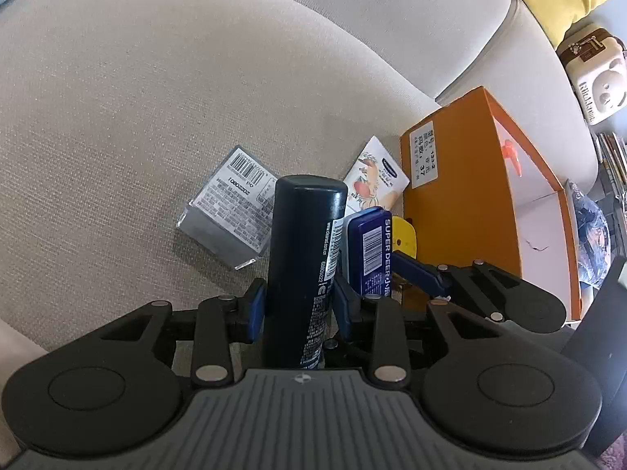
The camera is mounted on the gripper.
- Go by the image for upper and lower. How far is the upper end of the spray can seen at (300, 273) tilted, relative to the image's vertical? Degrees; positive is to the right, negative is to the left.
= 9
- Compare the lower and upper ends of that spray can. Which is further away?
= the lower end
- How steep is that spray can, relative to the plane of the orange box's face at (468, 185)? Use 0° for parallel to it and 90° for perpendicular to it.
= 15 degrees
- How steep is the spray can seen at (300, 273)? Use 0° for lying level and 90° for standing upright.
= 34 degrees
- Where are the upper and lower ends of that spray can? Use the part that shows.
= (315, 175) and (284, 371)
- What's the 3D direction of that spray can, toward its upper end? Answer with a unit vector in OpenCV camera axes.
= [0.16, -0.94, -0.30]
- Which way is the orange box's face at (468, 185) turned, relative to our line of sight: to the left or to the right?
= to the left
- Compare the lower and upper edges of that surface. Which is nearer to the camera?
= the lower edge
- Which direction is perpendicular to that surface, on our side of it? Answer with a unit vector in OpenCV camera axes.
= [-0.83, -0.25, -0.51]
